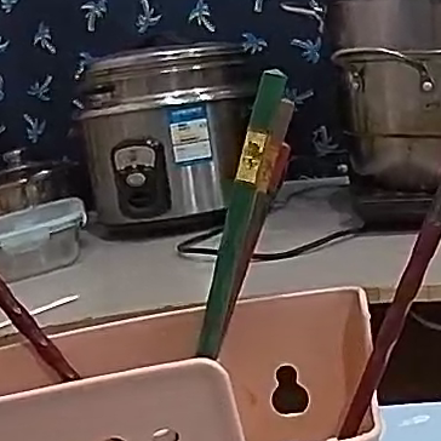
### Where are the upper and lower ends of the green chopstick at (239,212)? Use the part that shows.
(274,69) and (207,358)

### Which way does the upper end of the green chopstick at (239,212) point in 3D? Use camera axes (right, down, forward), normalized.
[0.19, -0.97, -0.16]

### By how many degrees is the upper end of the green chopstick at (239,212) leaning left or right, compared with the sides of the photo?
13 degrees right.

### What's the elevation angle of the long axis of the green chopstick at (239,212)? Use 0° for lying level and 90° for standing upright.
69 degrees.

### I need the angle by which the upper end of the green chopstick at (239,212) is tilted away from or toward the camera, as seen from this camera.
9 degrees toward.

